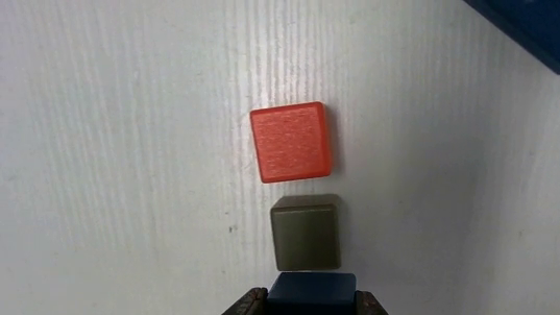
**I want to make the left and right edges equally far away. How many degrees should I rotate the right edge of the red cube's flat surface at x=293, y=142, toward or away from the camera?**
Turn it away from the camera by 7 deg

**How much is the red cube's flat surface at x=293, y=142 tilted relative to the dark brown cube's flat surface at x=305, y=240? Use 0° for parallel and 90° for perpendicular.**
2 deg

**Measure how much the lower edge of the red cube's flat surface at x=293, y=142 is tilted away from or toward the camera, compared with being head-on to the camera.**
Away by 2 deg

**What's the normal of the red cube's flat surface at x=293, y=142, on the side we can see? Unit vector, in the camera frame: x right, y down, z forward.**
x=-0.15, y=0.07, z=-0.99

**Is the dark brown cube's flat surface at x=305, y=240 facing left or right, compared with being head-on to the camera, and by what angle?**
Left by 7 deg

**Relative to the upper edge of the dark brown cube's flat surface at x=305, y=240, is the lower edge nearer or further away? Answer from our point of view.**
Further away

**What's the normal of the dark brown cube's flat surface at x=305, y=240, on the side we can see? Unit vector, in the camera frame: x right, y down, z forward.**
x=-0.18, y=0.08, z=-0.98

